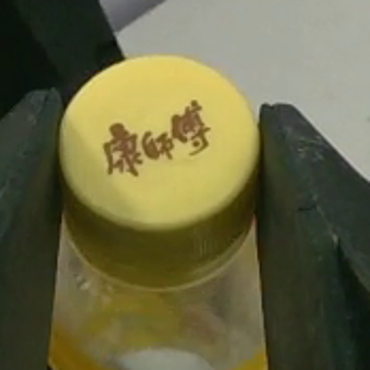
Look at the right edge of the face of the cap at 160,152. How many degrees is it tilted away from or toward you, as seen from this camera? Toward by 5 degrees.
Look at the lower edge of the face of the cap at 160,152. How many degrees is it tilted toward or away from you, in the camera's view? Toward by 23 degrees.
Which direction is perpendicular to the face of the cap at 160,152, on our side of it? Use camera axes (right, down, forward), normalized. x=-0.05, y=-0.35, z=-0.93
